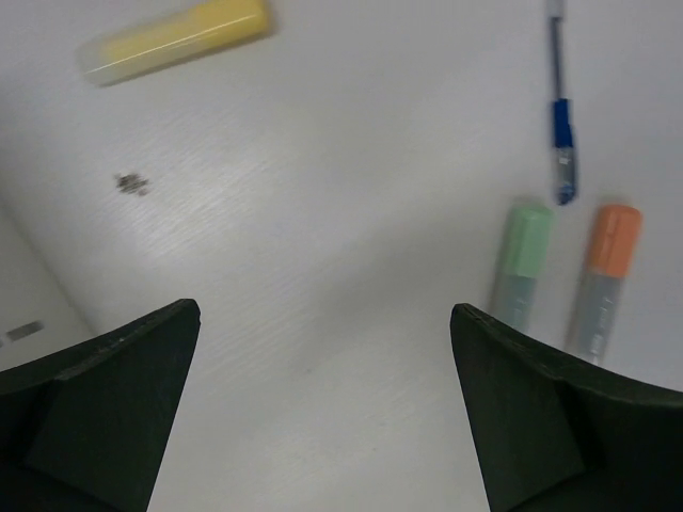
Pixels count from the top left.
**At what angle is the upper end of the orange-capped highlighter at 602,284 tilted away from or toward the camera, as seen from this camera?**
toward by 17°

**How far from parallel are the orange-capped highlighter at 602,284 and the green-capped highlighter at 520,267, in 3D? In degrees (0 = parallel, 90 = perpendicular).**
4°

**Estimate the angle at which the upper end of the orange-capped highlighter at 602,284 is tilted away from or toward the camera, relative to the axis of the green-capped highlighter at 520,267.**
toward by 4°

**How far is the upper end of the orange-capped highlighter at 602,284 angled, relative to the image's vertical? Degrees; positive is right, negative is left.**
13

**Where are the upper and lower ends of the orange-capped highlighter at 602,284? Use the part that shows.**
621,205 and 584,360

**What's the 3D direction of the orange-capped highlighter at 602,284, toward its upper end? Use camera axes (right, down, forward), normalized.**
x=0.03, y=-0.95, z=-0.30

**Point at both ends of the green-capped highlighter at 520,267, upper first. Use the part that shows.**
534,204 and 506,328

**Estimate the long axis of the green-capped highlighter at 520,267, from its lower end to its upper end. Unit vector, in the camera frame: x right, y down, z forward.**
x=0.10, y=-0.96, z=-0.26

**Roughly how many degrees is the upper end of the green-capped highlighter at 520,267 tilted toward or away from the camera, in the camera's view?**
toward by 13°

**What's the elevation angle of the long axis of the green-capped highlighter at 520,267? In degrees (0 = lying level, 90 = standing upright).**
8°

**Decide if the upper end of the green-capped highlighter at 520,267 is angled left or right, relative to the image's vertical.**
right

